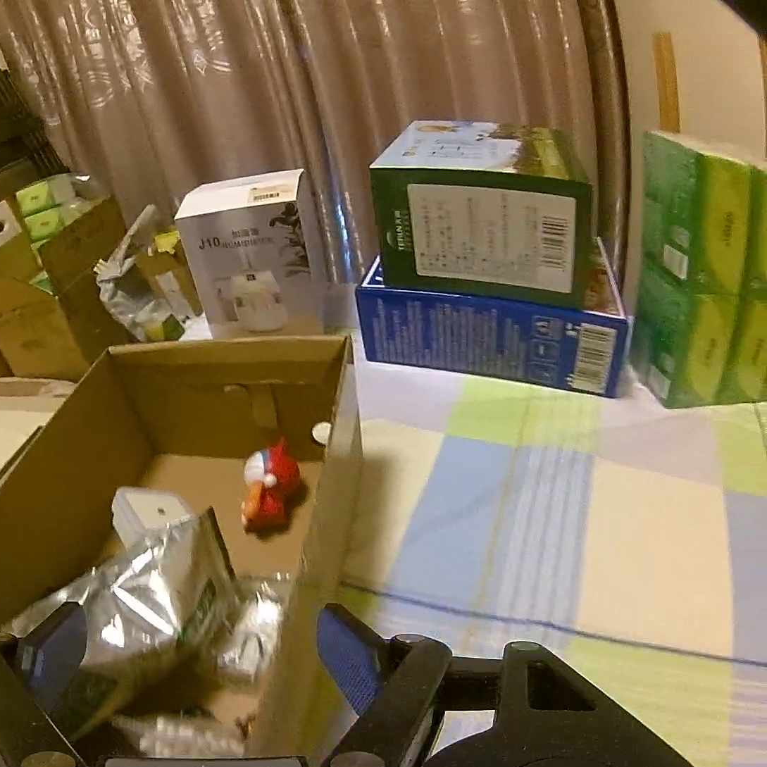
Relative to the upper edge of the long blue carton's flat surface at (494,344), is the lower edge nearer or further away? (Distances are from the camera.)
Further away

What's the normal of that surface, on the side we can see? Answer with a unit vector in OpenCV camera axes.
x=-0.25, y=0.58, z=-0.78

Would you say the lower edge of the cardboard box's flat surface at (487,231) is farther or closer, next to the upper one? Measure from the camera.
Farther

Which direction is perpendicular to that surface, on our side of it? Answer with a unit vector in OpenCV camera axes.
x=-0.25, y=0.59, z=-0.77

